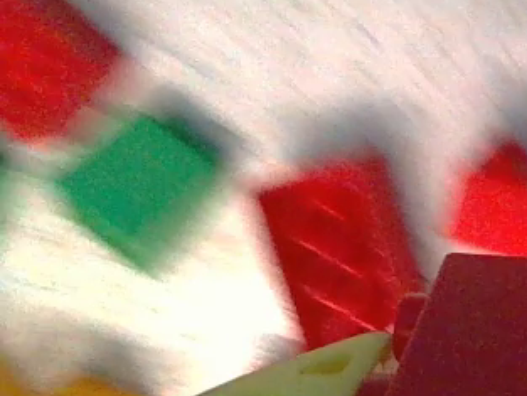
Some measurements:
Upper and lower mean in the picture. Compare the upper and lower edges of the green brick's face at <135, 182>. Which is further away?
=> the upper edge
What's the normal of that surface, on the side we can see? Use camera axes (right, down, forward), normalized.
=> x=-0.01, y=-0.37, z=-0.93
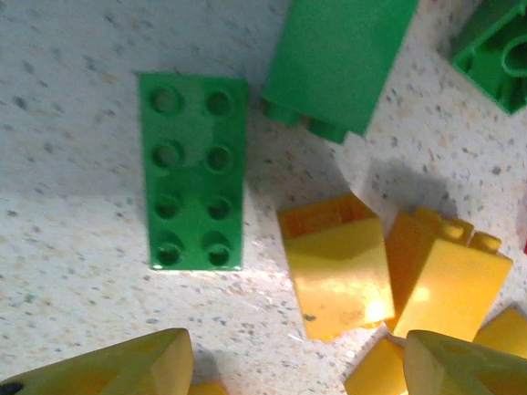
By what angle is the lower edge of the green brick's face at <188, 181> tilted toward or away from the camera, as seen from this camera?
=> 11° away from the camera
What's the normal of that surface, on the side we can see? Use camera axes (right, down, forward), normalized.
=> x=0.08, y=0.23, z=-0.97
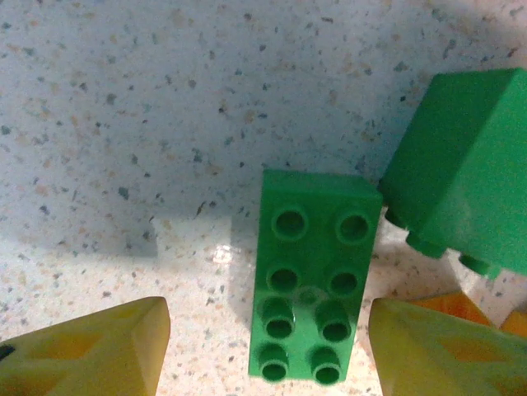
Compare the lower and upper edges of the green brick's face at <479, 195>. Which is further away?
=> the lower edge
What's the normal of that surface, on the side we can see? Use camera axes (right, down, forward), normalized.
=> x=-0.04, y=0.32, z=-0.95
